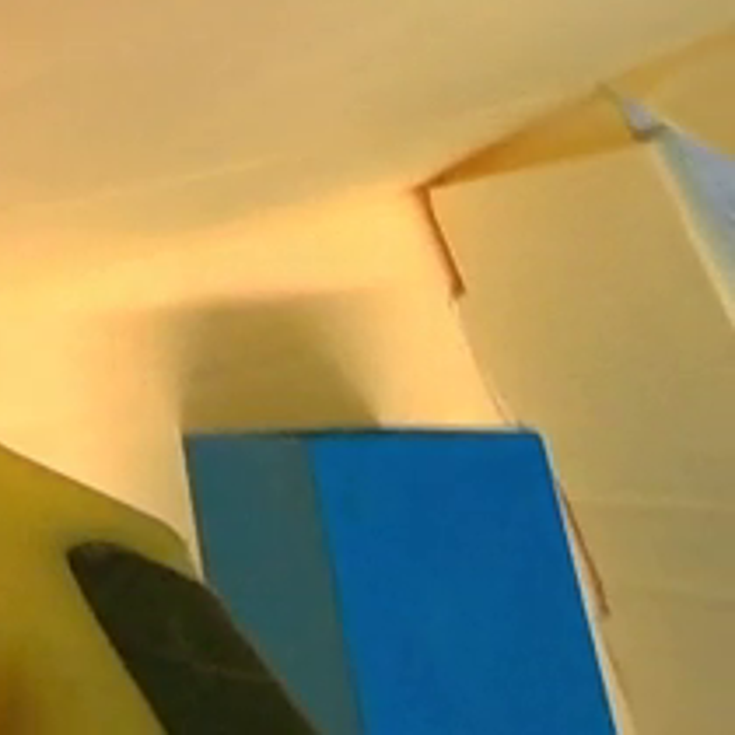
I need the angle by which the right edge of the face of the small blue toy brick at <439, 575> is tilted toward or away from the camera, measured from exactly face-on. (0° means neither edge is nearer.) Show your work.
Normal (right, down, forward): (0.45, -0.15, -0.88)
Result: 29 degrees away from the camera
